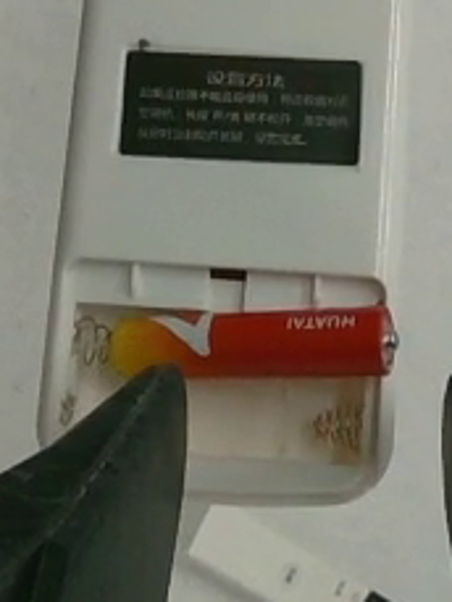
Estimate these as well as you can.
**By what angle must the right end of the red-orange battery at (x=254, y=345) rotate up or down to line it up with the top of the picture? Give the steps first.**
Ends: right (x=395, y=346); left (x=111, y=344)
Result: 0 degrees

